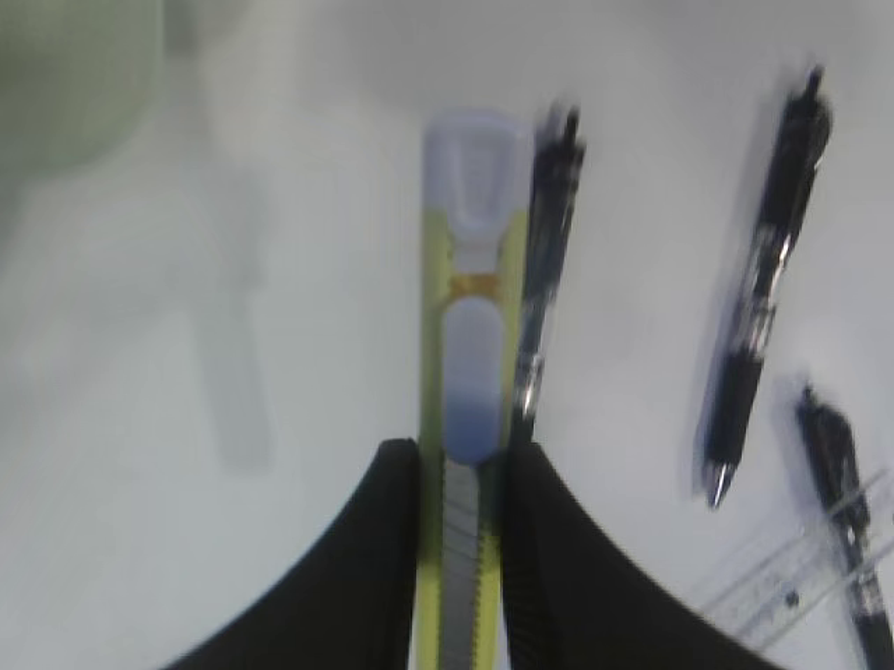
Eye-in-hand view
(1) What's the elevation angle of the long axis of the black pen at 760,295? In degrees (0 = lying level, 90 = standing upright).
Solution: 0°
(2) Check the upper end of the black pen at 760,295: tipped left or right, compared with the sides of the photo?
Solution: Right
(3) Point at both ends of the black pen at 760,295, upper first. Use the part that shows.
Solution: 817,67 and 709,506
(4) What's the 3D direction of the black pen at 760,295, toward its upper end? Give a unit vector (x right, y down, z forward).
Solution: [0.19, -0.97, -0.14]
